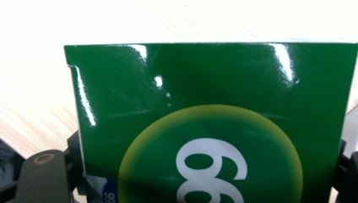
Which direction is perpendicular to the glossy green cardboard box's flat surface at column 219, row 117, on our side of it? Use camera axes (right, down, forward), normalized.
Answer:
(-0.03, 0.20, -0.98)
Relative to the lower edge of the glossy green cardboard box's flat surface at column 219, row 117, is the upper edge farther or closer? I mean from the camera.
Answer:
Closer.
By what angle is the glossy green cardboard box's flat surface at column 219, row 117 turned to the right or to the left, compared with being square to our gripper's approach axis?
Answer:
Left by 2 degrees.
